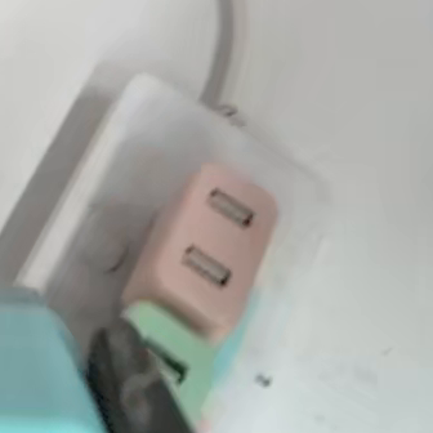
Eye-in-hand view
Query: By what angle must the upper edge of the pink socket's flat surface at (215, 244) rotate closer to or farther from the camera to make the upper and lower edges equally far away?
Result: turn it 19° closer to the camera
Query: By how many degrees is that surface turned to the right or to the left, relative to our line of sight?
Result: 19° to the right
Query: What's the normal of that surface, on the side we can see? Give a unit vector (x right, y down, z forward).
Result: x=0.31, y=-0.34, z=-0.89
